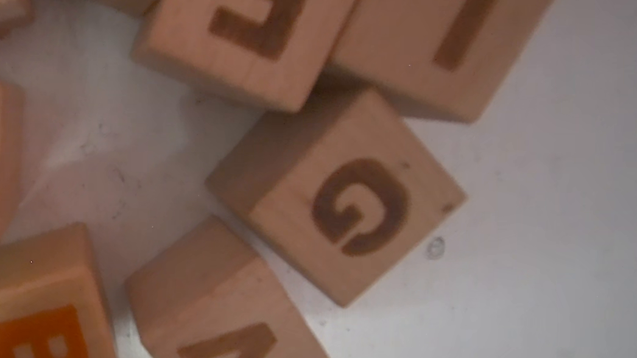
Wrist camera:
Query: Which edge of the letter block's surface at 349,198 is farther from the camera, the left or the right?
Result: the right edge
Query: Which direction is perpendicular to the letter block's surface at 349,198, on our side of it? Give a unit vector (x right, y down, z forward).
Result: (0.48, 0.21, -0.85)
